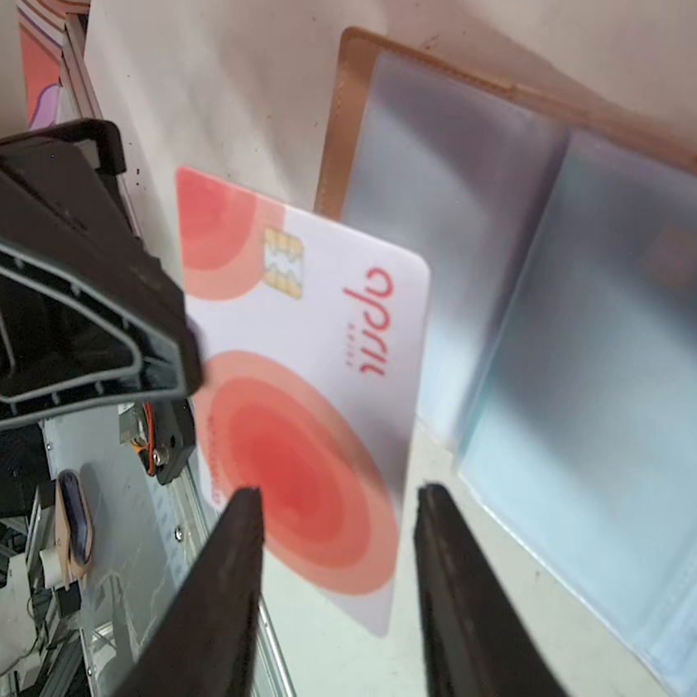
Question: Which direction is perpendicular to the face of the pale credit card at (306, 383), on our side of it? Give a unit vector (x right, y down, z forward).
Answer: [-0.58, 0.46, -0.67]

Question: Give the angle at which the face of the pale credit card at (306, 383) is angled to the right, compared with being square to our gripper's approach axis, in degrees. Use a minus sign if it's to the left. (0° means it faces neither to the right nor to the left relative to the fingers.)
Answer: -37

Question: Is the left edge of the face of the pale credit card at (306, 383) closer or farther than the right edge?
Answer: Farther.

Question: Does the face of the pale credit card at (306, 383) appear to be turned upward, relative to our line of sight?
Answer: No.

